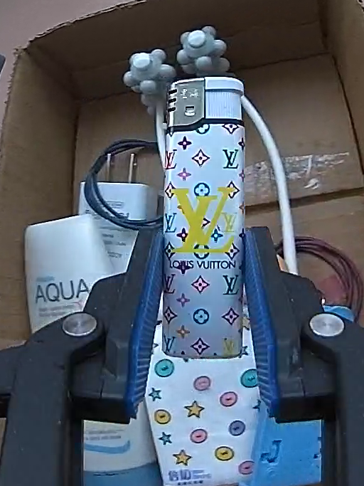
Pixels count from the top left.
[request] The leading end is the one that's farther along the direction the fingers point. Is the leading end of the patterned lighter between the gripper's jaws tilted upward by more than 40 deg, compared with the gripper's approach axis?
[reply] yep
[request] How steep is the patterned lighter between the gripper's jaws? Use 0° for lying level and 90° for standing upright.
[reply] 10 deg
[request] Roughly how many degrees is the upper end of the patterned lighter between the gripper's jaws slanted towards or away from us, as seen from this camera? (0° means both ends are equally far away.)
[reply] away from us by 4 deg
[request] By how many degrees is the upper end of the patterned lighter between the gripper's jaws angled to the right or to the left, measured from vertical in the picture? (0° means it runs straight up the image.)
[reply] to the right by 1 deg
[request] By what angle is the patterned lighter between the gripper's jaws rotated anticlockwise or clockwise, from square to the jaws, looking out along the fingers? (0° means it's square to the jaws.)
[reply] clockwise by 1 deg
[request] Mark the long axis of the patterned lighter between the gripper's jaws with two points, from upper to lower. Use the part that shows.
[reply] (204, 76) and (199, 358)
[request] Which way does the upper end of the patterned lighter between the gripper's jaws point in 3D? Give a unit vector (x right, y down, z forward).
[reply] x=0.02, y=-1.00, z=0.00
